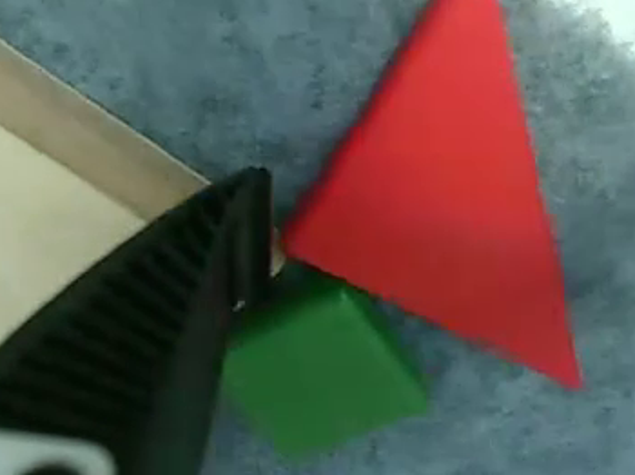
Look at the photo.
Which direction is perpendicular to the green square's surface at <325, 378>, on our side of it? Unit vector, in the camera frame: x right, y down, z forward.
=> [-0.03, 0.62, -0.79]
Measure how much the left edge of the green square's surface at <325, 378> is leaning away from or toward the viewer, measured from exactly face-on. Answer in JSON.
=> {"direction": "away", "degrees": 1}
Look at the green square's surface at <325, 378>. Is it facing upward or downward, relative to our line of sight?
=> down
